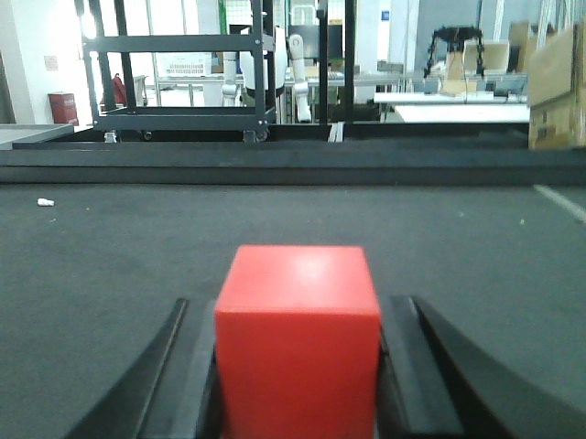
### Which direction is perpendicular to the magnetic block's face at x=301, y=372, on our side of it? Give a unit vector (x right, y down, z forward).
[0.04, 0.37, -0.93]

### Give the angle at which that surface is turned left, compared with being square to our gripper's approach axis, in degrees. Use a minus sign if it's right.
-1

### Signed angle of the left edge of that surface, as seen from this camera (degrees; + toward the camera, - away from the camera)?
4

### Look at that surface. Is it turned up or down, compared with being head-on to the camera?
down

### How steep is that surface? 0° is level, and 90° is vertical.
89 degrees

